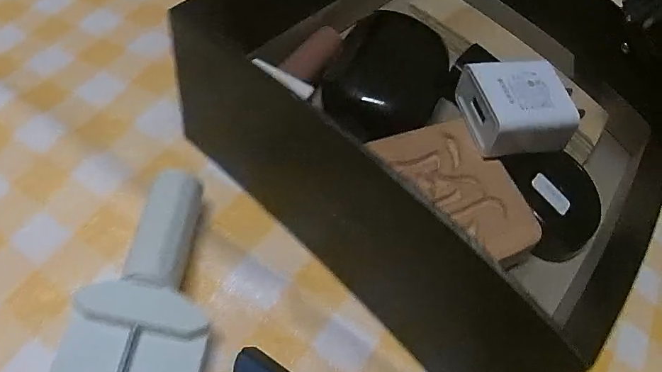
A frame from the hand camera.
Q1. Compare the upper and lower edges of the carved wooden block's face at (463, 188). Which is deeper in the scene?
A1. the upper edge

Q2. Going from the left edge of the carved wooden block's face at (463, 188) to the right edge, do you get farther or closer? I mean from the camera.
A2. farther

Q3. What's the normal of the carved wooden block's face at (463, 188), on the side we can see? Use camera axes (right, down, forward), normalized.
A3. [0.19, -0.57, -0.80]

